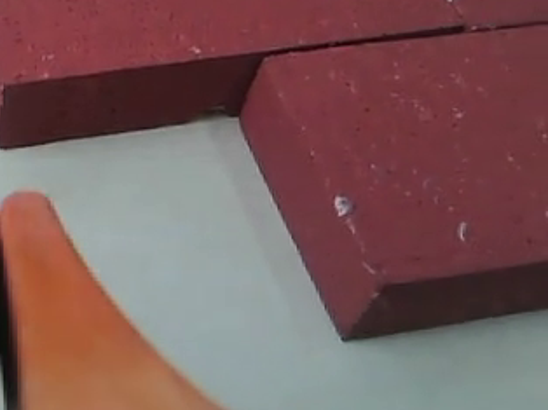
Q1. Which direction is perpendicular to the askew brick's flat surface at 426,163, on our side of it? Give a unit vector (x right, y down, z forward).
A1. (0.27, -0.53, -0.80)

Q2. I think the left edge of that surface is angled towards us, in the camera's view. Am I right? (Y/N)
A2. Y

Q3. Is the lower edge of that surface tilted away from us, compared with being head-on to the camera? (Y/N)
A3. N

